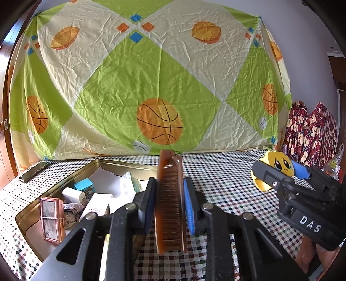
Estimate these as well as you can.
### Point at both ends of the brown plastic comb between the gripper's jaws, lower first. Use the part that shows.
(170, 254) and (169, 149)

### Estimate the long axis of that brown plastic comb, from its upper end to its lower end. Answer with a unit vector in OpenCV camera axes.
x=0.03, y=0.81, z=-0.59

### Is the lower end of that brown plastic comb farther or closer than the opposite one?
closer

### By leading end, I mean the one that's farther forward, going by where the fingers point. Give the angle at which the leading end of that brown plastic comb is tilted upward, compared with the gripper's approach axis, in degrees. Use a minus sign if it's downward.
42

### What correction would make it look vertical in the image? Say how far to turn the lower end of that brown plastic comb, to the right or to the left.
turn it left by 1°

